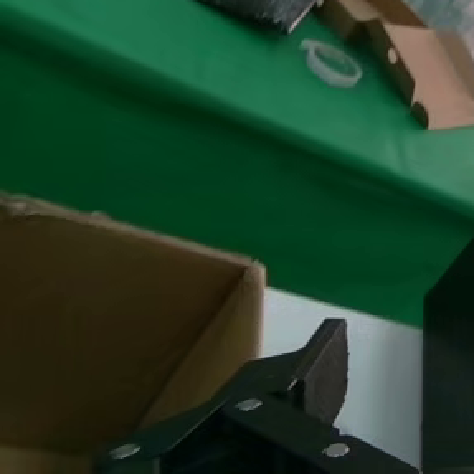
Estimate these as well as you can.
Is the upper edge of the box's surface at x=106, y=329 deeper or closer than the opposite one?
Closer.
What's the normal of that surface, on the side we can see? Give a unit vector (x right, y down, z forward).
(-0.05, 0.69, -0.72)
